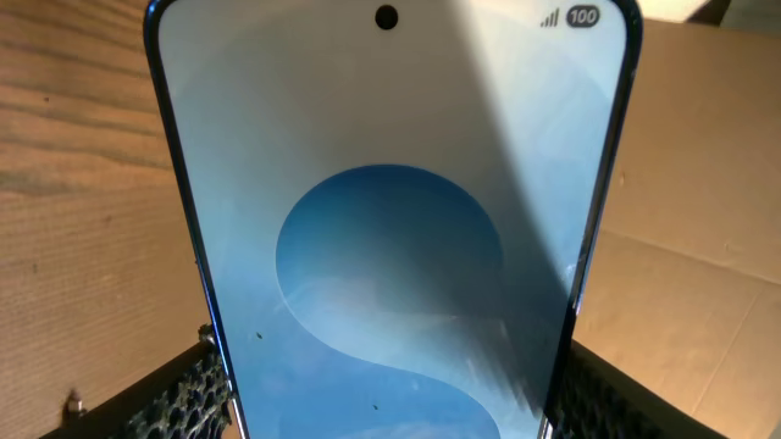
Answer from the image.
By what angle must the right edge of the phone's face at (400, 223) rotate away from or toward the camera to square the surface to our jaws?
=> turn it 2 degrees away from the camera
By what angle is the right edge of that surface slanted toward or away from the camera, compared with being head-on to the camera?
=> 2 degrees toward
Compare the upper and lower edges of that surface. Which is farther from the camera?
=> lower
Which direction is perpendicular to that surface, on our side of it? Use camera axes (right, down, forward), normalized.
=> (-0.05, 0.39, -0.92)
